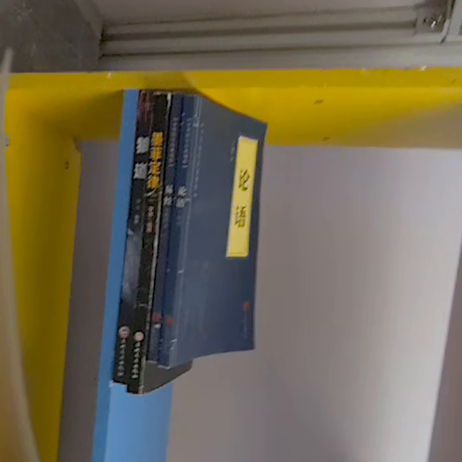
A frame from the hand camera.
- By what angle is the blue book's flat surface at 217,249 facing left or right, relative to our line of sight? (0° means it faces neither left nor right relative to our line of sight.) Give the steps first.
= Normal (right, down, forward): [0.87, 0.06, -0.49]
Result: Right by 59°.
